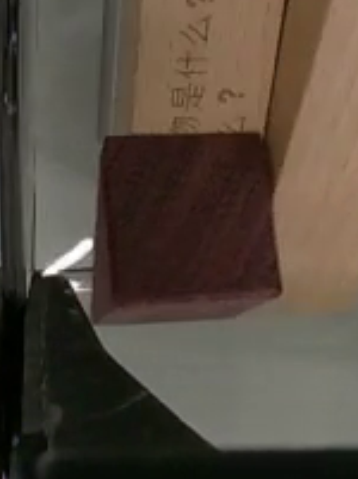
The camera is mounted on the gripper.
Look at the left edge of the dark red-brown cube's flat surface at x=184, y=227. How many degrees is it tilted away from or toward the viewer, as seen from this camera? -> Toward by 7 degrees.
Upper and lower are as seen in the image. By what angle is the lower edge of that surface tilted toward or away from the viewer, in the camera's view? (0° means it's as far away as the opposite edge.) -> Toward by 18 degrees.
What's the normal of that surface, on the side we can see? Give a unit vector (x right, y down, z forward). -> [0.12, -0.30, -0.95]
